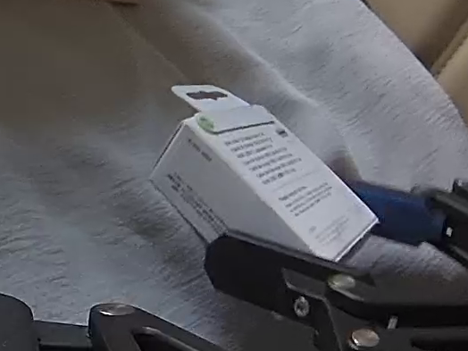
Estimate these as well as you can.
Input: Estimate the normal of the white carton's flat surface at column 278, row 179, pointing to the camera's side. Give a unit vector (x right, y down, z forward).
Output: [0.53, -0.70, -0.47]
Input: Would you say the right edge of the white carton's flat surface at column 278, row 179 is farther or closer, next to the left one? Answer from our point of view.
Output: farther
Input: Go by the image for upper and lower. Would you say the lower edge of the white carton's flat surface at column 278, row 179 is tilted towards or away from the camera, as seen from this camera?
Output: towards
